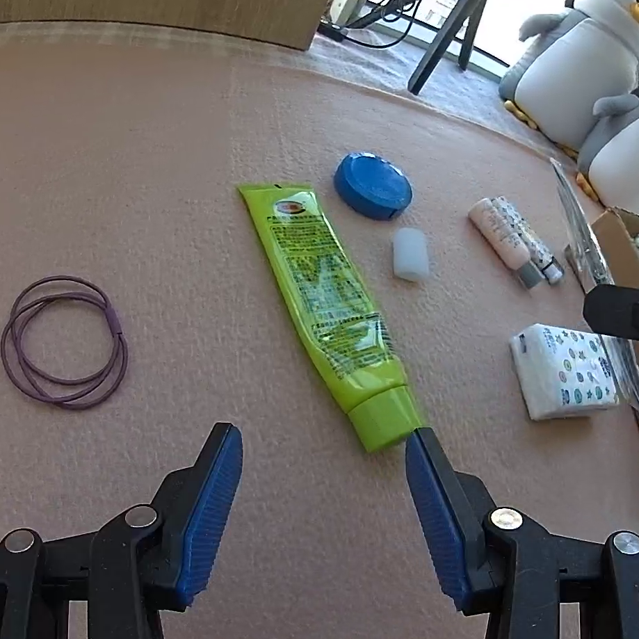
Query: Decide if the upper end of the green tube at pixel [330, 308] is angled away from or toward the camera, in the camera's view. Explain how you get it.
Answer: Ends: upper [265, 173]; lower [395, 443]
Axis, lower to upper (right, down, forward): (-0.37, -0.80, 0.47)
Result: away
